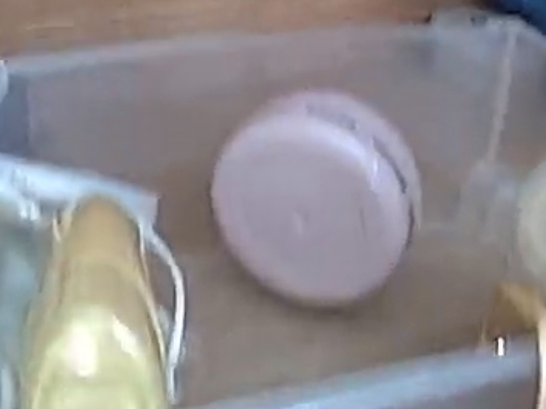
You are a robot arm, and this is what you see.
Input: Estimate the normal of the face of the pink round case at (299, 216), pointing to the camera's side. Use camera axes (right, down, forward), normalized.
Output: (-0.36, 0.42, -0.83)
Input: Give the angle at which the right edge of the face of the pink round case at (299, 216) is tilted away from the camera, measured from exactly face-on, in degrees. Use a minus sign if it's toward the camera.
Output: -22
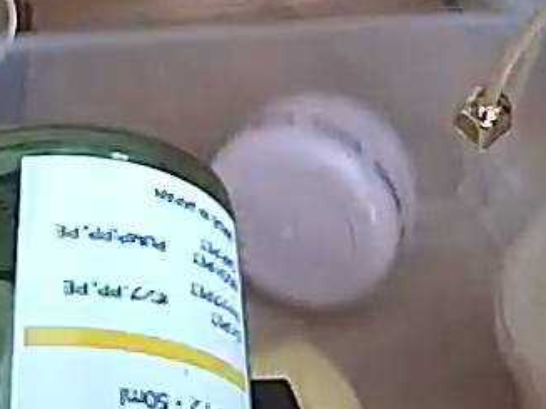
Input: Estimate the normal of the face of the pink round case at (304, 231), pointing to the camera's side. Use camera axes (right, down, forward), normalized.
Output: (-0.41, 0.51, -0.75)
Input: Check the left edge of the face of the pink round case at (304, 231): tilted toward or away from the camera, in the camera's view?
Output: away from the camera
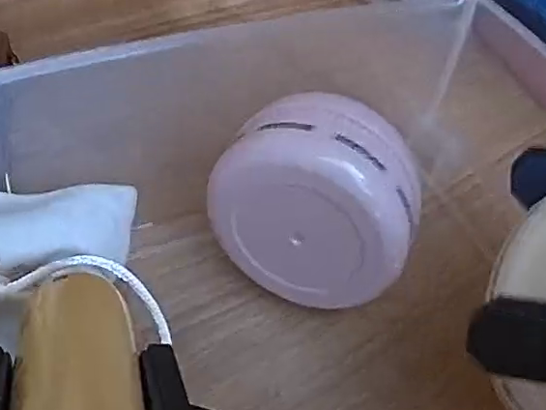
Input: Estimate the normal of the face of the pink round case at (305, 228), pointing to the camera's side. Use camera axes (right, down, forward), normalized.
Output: (-0.28, 0.64, -0.71)
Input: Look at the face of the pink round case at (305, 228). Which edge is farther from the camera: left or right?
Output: the left edge
